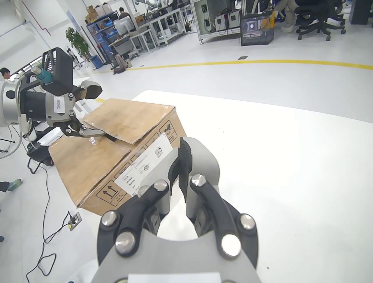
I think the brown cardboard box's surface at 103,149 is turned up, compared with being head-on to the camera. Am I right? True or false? true
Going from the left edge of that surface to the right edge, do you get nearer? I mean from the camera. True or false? true
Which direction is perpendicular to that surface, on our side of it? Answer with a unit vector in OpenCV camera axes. [-0.31, -0.62, -0.72]
